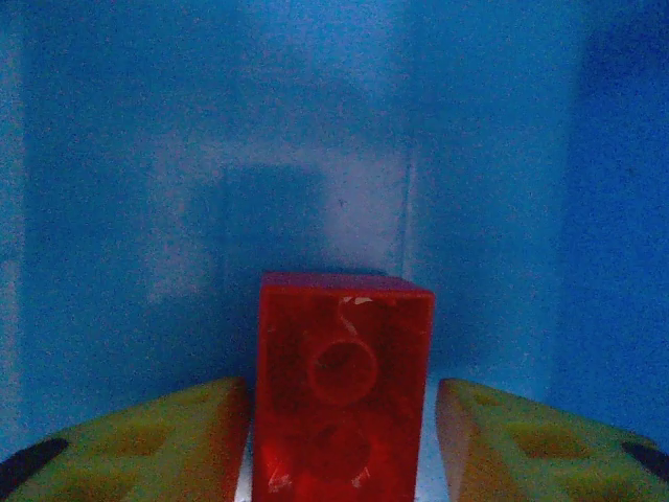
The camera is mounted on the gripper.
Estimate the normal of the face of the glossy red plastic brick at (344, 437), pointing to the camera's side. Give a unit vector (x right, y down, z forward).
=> x=0.13, y=0.10, z=-0.99
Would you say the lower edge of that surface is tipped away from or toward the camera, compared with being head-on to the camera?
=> Away
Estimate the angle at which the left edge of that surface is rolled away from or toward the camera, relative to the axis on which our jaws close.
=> 9 degrees toward
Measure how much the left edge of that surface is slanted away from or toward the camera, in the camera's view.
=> 10 degrees toward
